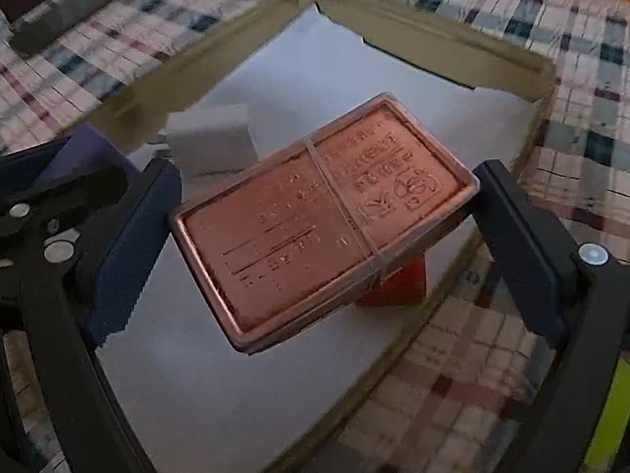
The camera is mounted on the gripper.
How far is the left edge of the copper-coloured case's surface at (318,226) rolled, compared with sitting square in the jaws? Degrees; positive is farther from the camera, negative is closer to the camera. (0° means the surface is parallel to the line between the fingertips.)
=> 2
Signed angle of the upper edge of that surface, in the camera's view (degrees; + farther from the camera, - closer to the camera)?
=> 22
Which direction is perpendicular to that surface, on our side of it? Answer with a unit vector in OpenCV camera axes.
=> [-0.05, -0.36, -0.93]
